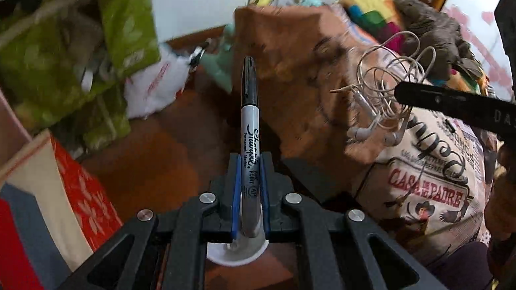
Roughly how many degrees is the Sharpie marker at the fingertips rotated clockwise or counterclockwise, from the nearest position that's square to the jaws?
1° counterclockwise
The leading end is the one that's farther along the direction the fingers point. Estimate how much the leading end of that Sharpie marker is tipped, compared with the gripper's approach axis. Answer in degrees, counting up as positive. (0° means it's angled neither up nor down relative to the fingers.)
46
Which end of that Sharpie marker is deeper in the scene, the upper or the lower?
upper
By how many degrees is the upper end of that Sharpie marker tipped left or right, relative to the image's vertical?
1° left
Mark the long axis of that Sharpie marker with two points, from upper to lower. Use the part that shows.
(x=249, y=56) and (x=251, y=237)
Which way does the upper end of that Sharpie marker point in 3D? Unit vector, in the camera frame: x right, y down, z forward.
[-0.03, -0.95, 0.32]
